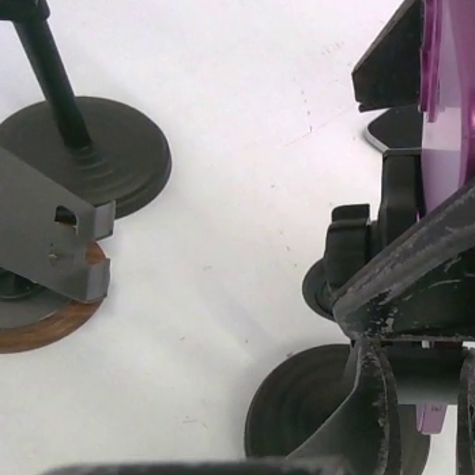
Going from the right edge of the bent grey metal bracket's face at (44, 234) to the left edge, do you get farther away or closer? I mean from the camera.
closer
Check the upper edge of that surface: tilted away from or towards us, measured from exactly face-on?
away from us
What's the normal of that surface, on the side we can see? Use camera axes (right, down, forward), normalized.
[0.84, -0.33, -0.43]
